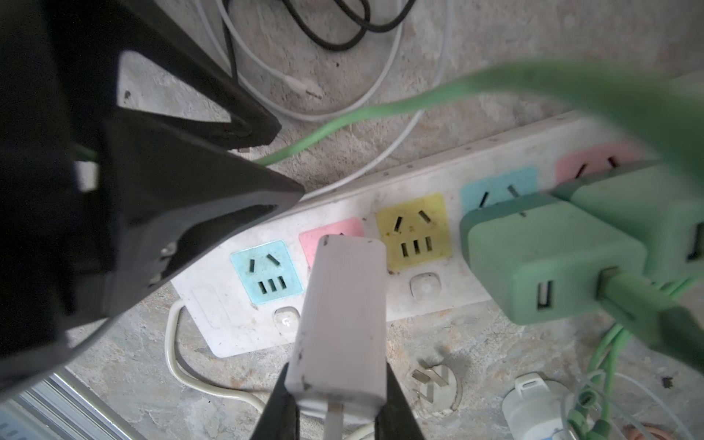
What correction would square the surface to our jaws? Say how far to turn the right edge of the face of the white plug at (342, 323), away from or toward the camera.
turn it toward the camera by 2°
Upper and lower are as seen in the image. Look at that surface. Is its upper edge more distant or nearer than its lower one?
more distant
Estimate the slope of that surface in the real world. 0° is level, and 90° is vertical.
64°
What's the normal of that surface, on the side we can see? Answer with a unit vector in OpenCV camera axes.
x=0.08, y=-0.71, z=-0.70
